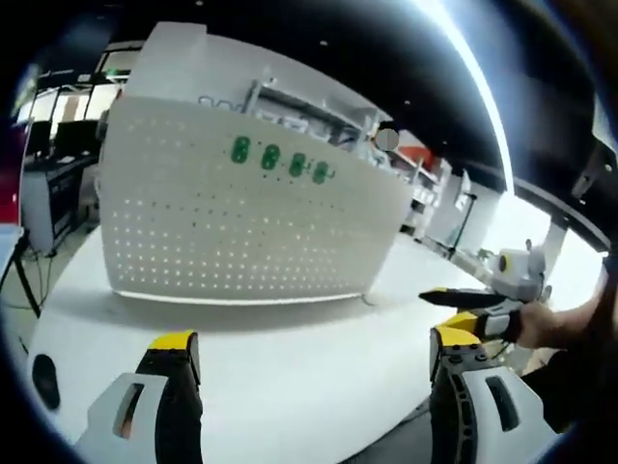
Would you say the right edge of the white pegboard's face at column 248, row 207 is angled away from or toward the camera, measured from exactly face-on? Away
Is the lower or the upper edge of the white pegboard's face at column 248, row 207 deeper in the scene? Lower
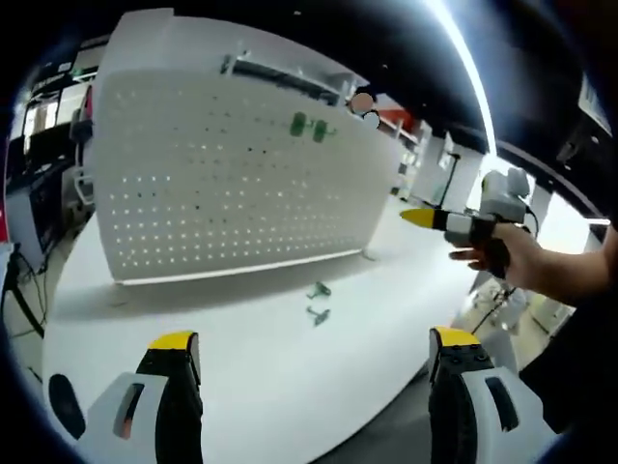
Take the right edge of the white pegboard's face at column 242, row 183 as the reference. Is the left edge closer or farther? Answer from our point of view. Closer
